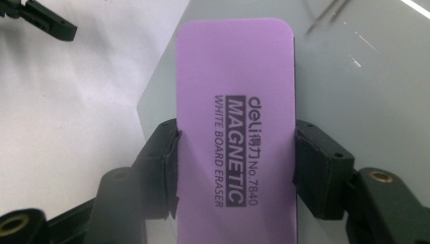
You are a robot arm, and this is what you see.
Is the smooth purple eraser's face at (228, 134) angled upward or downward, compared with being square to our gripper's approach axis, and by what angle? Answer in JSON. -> {"direction": "up", "degrees": 20}
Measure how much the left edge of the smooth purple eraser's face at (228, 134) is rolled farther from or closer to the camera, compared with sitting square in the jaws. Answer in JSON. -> {"direction": "farther", "degrees": 6}
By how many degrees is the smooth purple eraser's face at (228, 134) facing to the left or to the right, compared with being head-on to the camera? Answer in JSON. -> {"direction": "left", "degrees": 2}
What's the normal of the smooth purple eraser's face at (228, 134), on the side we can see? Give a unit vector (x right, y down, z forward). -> [-0.10, -0.03, -0.99]
